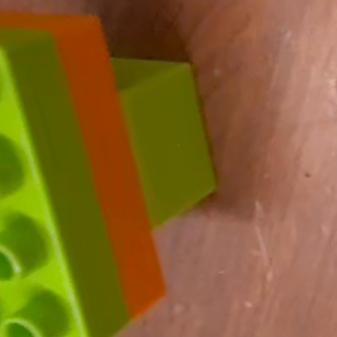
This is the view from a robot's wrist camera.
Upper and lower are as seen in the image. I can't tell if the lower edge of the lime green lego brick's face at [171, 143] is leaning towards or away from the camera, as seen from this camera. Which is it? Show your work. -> Normal (right, down, forward): [0.64, 0.16, -0.75]
Result: Away
